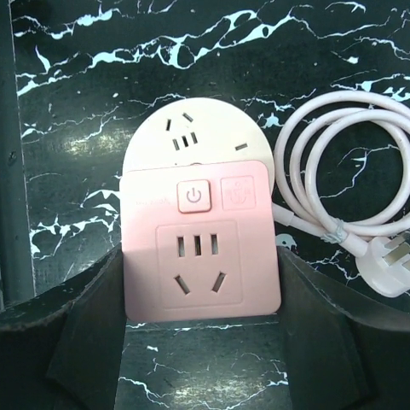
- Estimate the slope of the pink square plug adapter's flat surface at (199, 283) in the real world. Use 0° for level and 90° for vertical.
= 6°.
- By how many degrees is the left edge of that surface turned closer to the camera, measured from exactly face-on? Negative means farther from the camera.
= -5
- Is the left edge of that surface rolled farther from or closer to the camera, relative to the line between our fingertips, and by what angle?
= 3° farther.
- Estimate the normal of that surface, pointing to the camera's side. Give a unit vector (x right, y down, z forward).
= (-0.07, -0.13, -0.99)
